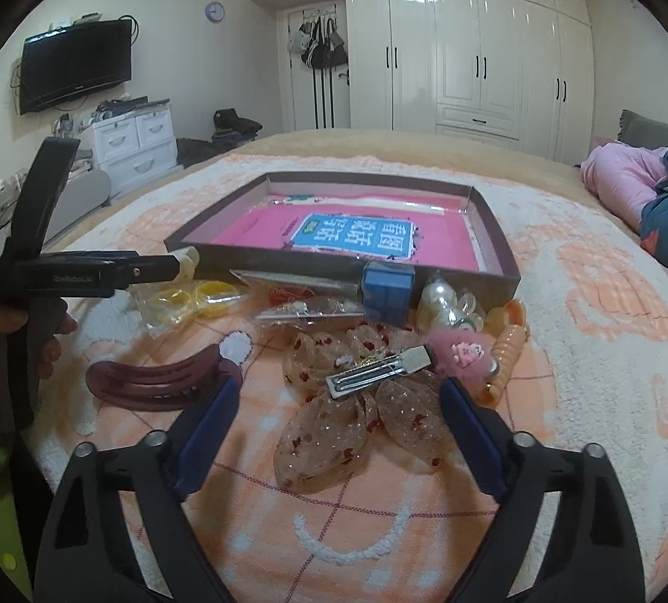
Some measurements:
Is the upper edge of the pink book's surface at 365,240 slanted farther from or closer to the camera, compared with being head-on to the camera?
farther
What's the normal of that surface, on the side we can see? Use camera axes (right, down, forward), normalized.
x=-0.04, y=-0.77, z=-0.64
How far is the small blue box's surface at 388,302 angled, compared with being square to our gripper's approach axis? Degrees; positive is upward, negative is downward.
-24
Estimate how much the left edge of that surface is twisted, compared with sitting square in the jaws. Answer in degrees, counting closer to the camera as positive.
-10
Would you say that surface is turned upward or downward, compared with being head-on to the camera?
down
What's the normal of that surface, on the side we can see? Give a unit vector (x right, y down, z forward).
x=-0.19, y=0.61, z=-0.77
